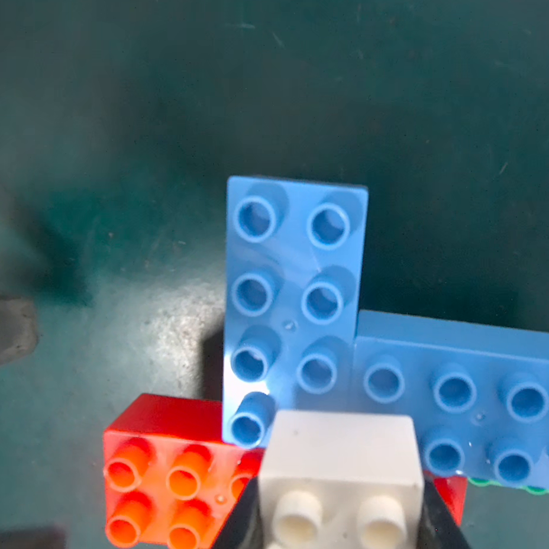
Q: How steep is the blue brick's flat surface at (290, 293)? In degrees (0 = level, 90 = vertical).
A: 3°
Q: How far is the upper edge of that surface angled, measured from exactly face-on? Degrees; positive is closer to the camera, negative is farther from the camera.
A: 13
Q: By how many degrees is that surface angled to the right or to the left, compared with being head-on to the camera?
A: Left by 9°
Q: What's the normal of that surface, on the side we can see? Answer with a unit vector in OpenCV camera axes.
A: x=-0.18, y=0.18, z=-0.97
